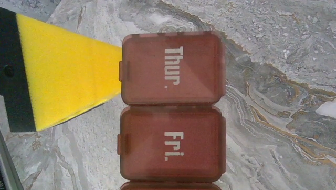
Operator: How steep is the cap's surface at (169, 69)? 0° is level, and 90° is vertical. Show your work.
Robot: Normal (right, down, forward): (-0.12, -0.21, -0.97)
Up: (-0.46, -0.42, -0.78)
Result: 25°.
